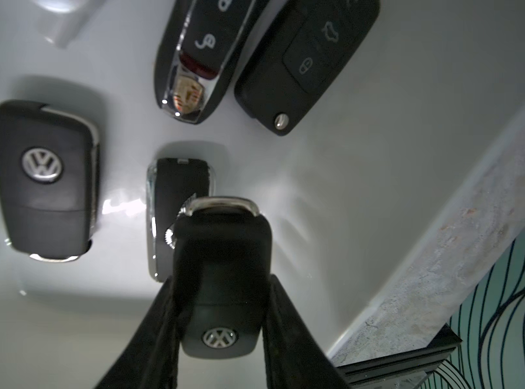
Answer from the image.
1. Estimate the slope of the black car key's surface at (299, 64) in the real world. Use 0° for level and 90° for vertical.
6°
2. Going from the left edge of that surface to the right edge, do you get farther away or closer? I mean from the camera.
farther away
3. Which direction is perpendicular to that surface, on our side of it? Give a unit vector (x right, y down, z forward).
(0.34, 0.39, -0.86)
